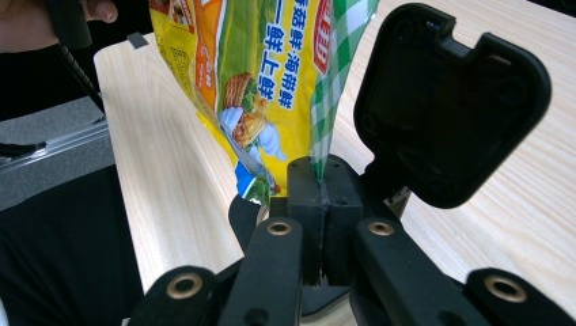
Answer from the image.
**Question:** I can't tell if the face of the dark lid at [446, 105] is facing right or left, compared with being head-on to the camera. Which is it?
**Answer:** left

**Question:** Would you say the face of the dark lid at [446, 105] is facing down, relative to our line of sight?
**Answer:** yes

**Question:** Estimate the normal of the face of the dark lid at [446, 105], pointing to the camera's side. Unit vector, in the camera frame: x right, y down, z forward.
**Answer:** (-0.86, 0.29, -0.42)

